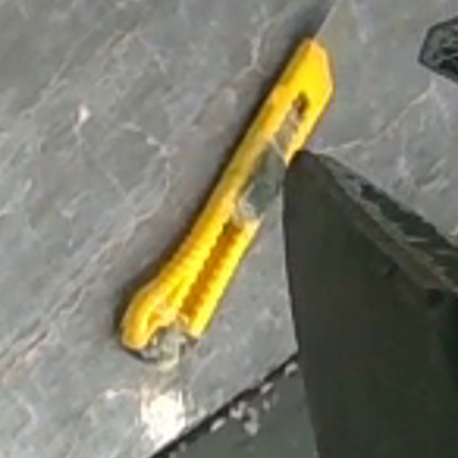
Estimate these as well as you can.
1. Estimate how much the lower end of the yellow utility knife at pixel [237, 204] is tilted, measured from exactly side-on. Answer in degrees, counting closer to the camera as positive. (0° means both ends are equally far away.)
22
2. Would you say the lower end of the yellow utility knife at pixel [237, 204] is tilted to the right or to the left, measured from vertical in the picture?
To the left
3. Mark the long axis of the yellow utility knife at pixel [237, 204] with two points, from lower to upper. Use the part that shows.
[148, 362] and [325, 48]
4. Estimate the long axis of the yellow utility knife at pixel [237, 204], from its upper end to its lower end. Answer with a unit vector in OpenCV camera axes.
x=-0.46, y=0.82, z=-0.35
